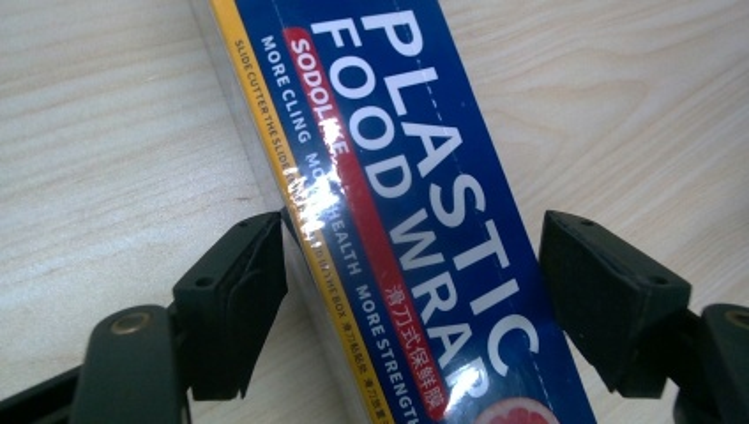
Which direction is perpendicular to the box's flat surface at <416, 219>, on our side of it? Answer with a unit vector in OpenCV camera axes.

(0.29, -0.11, -0.95)

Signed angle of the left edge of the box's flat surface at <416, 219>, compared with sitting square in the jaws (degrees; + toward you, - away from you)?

17

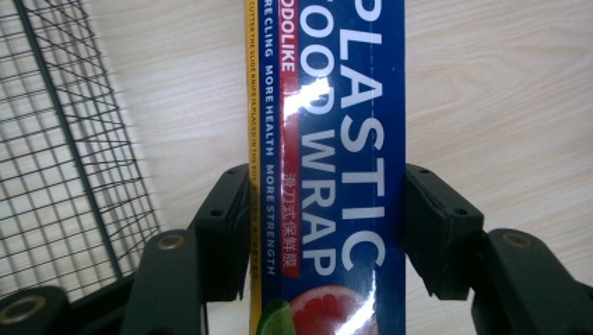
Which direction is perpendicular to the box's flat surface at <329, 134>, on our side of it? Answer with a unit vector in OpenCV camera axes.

(0.21, -0.04, -0.98)

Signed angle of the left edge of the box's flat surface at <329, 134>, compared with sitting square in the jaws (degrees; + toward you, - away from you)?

12

